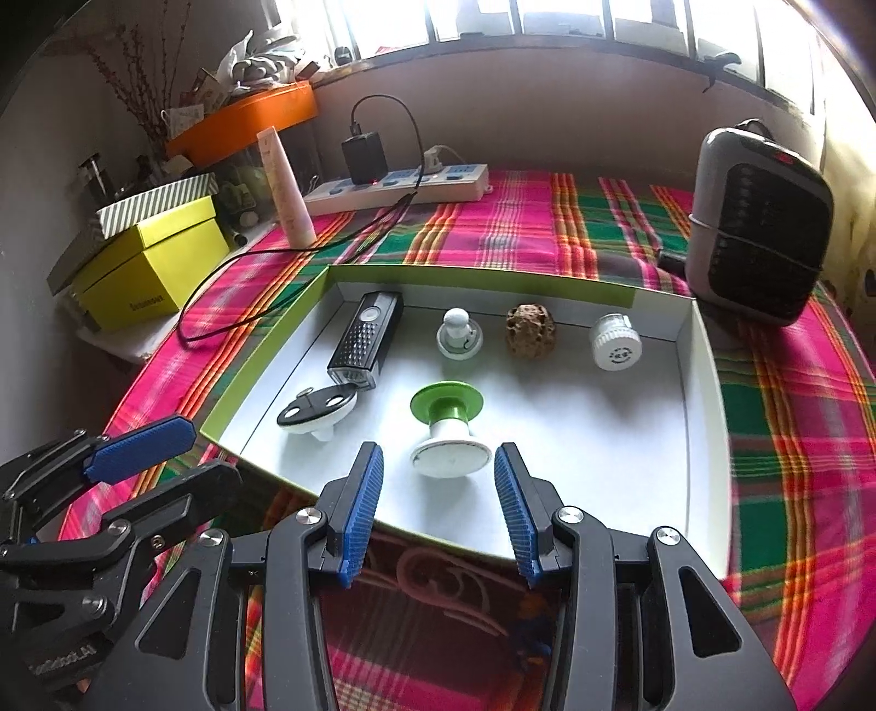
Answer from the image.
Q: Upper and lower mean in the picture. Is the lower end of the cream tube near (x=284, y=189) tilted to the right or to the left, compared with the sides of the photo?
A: right
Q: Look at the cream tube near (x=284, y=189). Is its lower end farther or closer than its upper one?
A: farther
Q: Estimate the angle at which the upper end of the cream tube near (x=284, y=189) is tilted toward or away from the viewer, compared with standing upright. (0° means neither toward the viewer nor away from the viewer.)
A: away by 2°
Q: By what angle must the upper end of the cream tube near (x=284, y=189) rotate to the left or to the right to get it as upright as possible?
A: turn it left by 3°
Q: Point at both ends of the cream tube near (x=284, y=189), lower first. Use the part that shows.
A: (x=305, y=250) and (x=265, y=129)
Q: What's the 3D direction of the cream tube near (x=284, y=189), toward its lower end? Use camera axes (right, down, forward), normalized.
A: (0.14, 0.72, 0.68)
